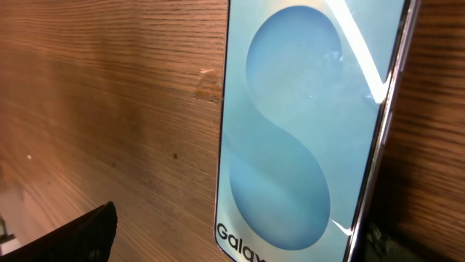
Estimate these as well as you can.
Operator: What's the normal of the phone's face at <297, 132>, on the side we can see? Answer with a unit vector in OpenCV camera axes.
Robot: (-0.67, 0.14, -0.73)
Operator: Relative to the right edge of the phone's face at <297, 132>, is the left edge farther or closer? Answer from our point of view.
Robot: farther
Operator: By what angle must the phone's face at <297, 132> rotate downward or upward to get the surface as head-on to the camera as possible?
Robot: turn it 9 deg upward
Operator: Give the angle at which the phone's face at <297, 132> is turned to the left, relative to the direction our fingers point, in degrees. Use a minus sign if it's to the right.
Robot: 43
